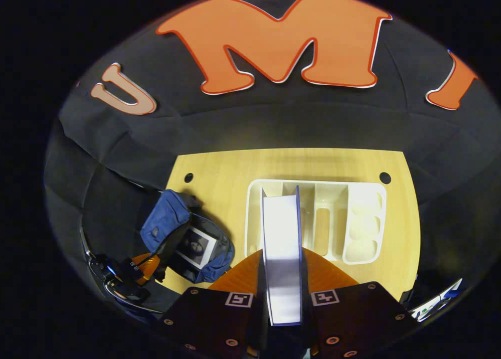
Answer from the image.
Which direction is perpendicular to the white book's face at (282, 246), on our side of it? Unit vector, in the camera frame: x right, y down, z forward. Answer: (-0.22, -0.35, -0.91)
